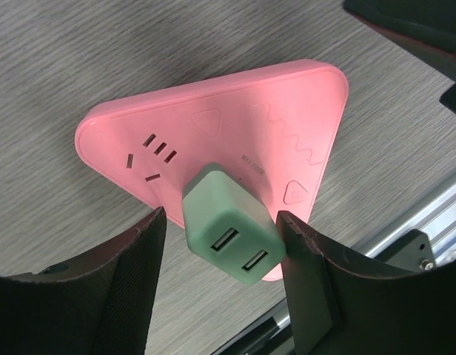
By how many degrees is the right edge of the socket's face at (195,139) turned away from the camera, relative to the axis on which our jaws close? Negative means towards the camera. 13
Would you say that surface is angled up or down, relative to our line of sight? Down.
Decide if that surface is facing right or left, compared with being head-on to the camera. Right.
